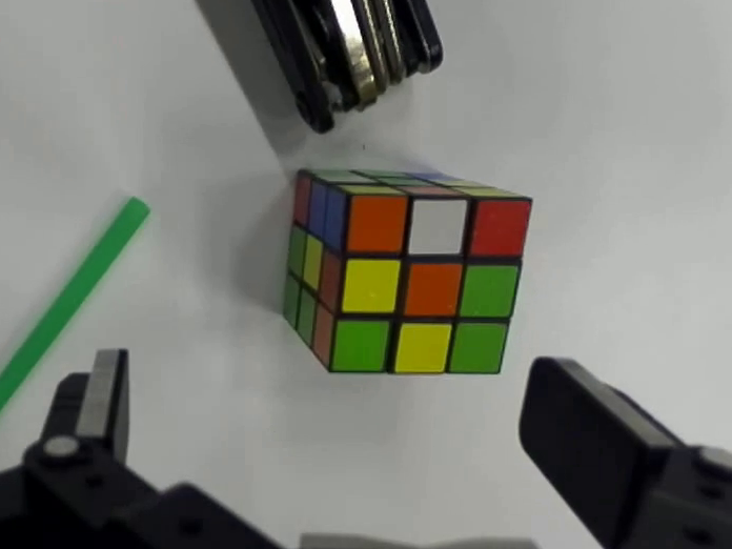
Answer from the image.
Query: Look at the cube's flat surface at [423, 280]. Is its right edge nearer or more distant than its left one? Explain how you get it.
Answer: Normal (right, down, forward): (0.29, 0.30, -0.91)
Result: More distant
